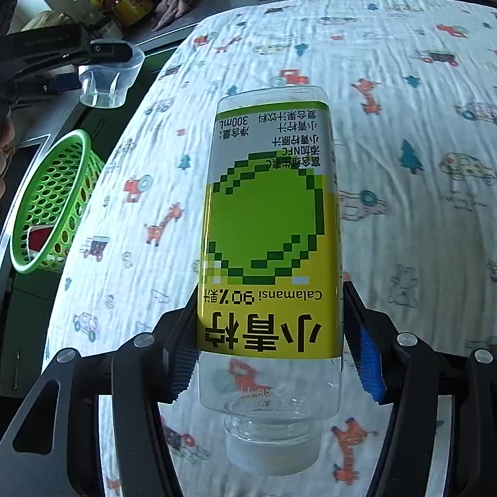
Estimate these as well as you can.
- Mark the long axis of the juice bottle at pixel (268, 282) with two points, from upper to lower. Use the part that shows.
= (266, 85) and (271, 475)
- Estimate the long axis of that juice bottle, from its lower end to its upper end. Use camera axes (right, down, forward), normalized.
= x=0.00, y=-0.99, z=0.13
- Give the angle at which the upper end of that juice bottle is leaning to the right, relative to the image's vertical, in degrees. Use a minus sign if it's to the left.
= -1
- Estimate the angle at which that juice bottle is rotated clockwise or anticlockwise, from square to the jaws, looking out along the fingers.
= Anticlockwise by 1 deg
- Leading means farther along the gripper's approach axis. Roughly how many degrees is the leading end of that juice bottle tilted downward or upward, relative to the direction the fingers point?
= Upward by 61 deg
